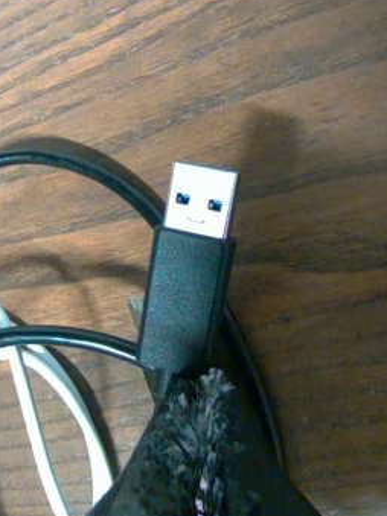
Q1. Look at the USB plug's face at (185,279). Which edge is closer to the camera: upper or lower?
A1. The upper edge.

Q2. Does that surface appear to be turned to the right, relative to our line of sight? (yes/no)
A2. No.

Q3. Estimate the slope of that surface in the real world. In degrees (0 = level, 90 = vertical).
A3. 15°.

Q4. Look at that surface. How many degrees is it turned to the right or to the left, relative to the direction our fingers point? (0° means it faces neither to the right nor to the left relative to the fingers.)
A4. 13° to the left.

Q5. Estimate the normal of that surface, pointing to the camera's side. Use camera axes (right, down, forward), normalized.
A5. [-0.21, 0.10, -0.97]

